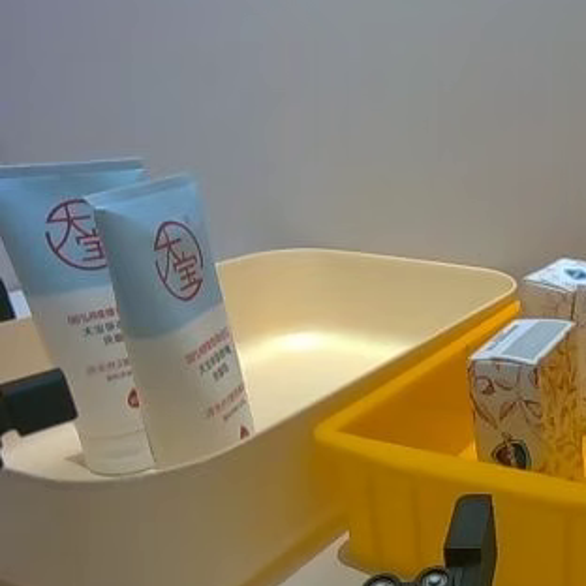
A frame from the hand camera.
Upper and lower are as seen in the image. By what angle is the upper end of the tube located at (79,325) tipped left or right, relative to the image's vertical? left by 19°
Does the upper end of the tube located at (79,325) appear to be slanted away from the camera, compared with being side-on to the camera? nope
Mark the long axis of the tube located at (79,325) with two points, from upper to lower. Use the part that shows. (23,164) and (130,472)
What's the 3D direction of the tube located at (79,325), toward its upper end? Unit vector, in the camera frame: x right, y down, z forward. (-0.20, -0.96, -0.19)
